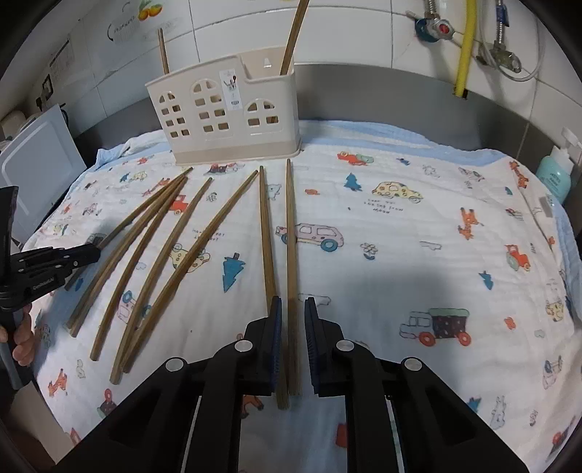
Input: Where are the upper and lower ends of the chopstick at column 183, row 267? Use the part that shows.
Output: column 257, row 171 and column 123, row 371
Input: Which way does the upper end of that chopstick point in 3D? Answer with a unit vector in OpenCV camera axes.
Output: x=0.37, y=-0.73, z=0.58
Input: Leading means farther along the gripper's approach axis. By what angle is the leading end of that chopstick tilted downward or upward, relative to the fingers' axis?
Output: Up by 39 degrees.
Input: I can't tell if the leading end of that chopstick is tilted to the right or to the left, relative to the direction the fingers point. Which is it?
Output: Right.
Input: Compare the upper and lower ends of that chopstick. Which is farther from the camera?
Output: Upper.
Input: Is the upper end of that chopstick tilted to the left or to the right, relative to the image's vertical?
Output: Right.
